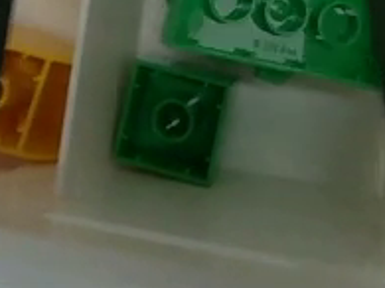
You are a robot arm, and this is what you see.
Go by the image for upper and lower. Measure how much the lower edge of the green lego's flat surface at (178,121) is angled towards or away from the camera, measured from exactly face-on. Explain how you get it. Normal (right, down, forward): [-0.16, 0.16, -0.97]
Result: away from the camera by 8°
